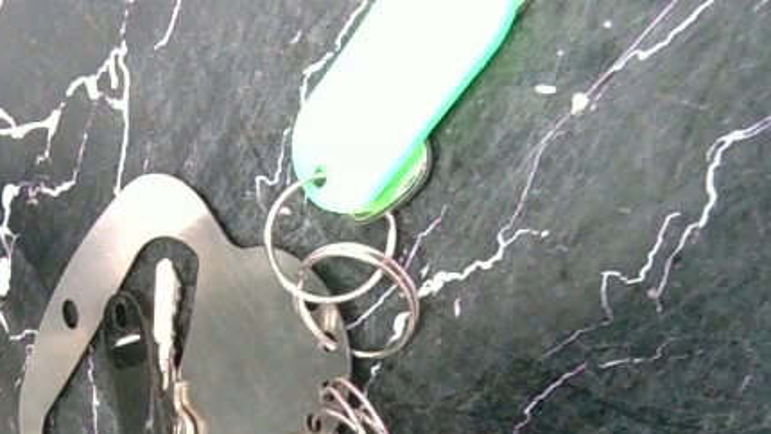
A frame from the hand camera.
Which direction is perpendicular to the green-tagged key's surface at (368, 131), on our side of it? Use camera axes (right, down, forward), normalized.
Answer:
x=-0.56, y=0.04, z=-0.83
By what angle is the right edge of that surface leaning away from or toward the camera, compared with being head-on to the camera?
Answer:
toward by 35°
